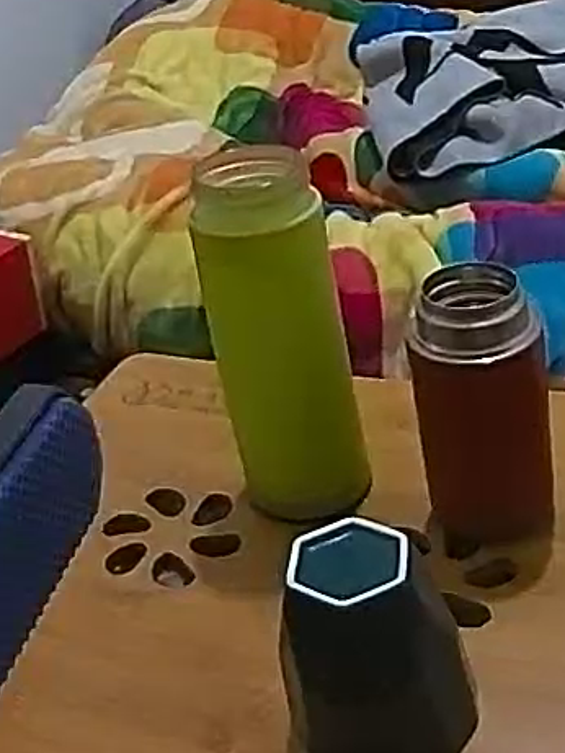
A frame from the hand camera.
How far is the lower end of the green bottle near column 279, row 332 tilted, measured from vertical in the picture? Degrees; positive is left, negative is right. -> -12
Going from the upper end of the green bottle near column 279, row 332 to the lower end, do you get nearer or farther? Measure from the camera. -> Farther.
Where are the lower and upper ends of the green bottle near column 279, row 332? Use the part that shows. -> column 323, row 518 and column 242, row 143
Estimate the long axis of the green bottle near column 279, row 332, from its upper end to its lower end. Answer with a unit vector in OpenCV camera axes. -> x=0.18, y=0.84, z=0.51
